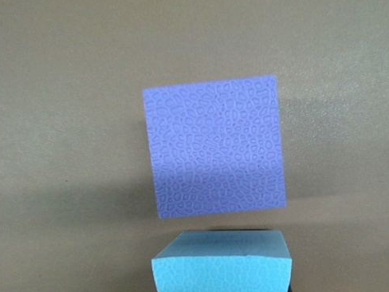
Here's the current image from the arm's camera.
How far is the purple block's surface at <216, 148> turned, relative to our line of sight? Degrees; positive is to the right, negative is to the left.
-7
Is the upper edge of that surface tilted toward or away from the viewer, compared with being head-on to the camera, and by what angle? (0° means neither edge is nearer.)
0 degrees.
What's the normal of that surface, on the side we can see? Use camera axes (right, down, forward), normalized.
(-0.19, 0.00, -0.98)
